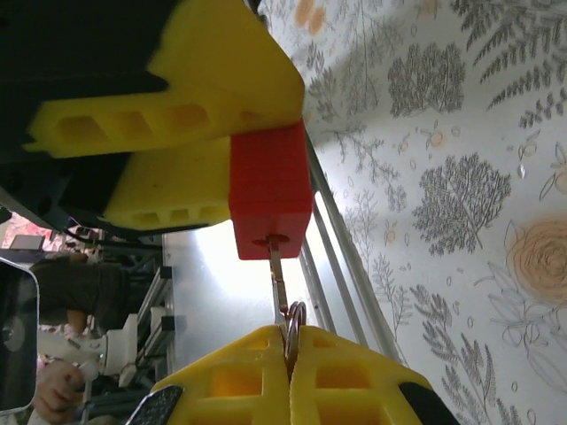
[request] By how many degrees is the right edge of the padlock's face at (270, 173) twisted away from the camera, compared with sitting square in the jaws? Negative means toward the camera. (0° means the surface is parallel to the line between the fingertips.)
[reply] 2
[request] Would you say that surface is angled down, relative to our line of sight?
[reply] No.
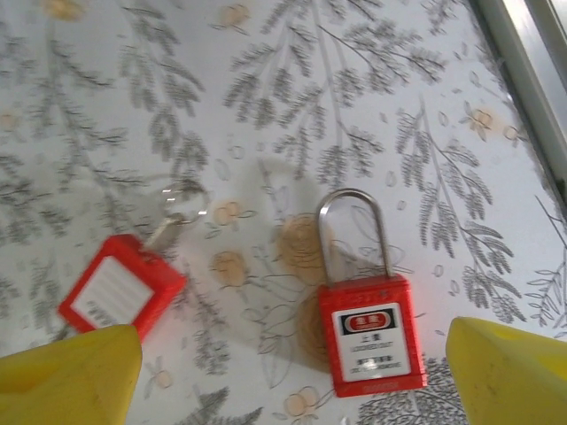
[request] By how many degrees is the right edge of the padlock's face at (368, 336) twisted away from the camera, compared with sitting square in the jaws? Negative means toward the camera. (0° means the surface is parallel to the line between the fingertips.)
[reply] -5
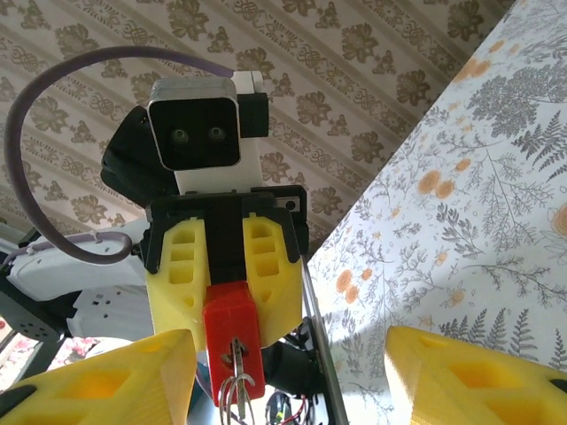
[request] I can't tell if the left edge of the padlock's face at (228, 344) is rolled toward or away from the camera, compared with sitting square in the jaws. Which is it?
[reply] Toward the camera.
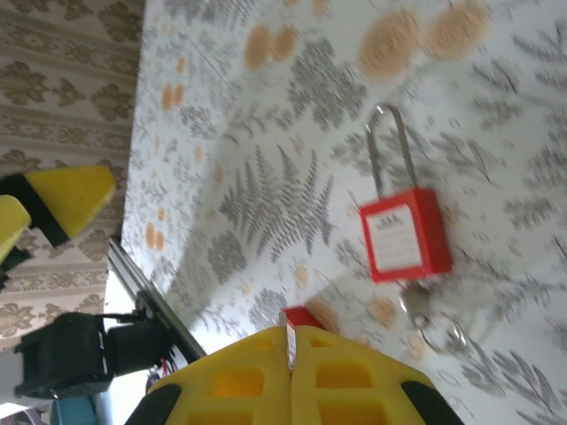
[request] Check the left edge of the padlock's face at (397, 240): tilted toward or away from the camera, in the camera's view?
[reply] Away from the camera.
